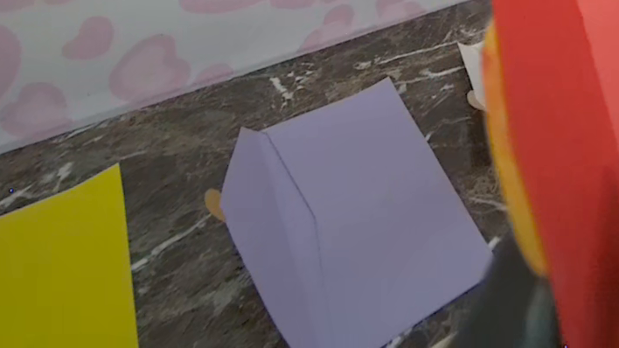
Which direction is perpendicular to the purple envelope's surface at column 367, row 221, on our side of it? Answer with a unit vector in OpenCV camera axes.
(-0.11, -0.73, -0.68)

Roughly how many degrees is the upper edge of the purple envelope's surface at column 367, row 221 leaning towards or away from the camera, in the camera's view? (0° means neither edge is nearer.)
Away from the camera by 43°.

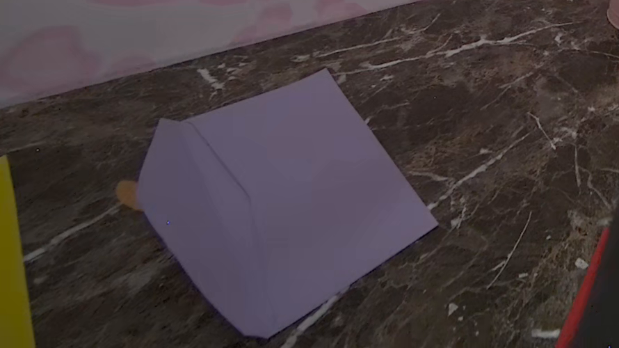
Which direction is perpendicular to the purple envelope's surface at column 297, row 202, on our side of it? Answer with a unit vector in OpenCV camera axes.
(-0.09, -0.70, -0.71)

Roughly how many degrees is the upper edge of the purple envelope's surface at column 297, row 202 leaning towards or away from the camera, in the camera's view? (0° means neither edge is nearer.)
Away from the camera by 43°.

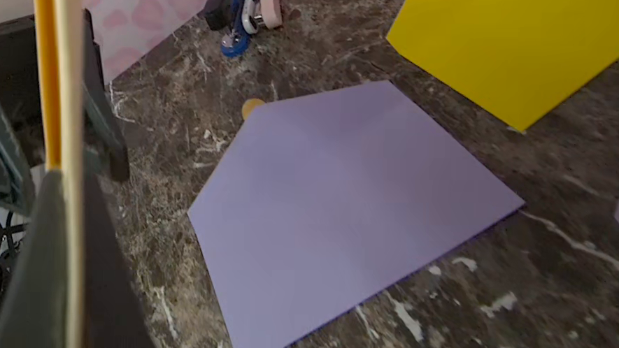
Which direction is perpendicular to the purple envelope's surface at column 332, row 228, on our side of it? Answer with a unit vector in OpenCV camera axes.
(-0.37, -0.51, -0.78)

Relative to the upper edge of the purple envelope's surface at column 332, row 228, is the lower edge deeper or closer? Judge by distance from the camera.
Closer.

